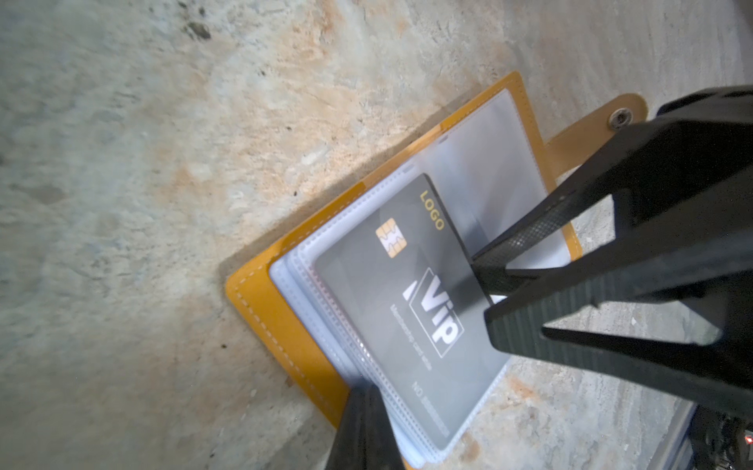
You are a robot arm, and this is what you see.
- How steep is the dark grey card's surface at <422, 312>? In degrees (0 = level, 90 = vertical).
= 0 deg
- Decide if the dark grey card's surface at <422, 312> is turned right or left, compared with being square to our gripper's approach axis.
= right
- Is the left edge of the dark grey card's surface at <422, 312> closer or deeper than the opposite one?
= closer
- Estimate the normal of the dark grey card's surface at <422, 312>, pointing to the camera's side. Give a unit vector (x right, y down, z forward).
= x=0.47, y=-0.08, z=-0.88
